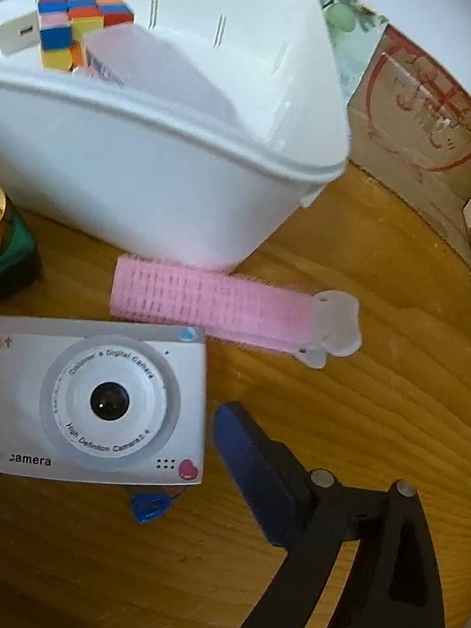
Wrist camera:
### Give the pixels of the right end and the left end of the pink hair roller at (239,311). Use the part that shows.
(361,342) and (113,283)

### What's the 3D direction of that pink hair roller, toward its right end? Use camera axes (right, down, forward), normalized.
x=0.93, y=0.21, z=0.29

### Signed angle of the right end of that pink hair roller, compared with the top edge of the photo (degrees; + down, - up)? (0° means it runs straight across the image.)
13

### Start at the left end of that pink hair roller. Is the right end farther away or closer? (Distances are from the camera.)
farther away

